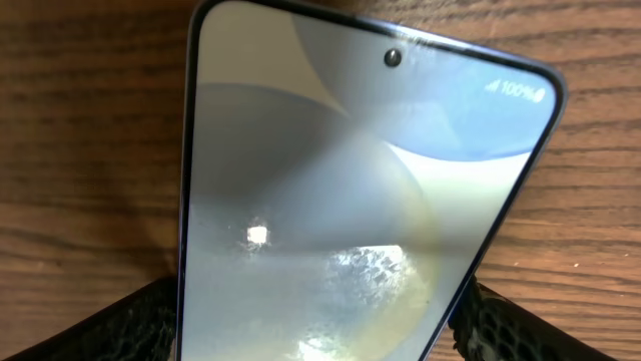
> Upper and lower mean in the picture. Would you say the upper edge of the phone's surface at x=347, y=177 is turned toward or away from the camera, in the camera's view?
Toward the camera.
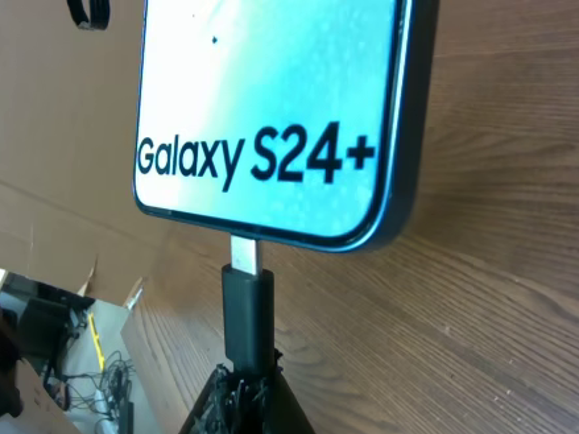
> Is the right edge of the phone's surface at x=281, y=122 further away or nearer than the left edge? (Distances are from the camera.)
Nearer.
